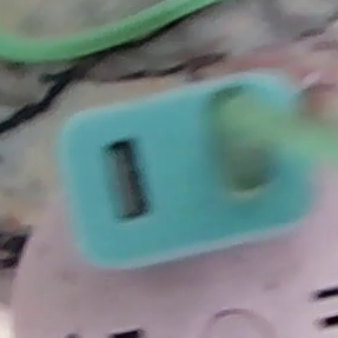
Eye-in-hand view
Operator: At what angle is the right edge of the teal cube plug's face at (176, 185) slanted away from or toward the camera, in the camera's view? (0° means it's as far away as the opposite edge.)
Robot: Toward the camera by 4 deg.
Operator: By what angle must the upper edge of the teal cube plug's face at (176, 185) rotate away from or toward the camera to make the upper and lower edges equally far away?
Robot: Turn it away from the camera by 1 deg.
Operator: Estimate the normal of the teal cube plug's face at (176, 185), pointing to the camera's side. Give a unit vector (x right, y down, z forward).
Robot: (-0.07, -0.01, -1.00)
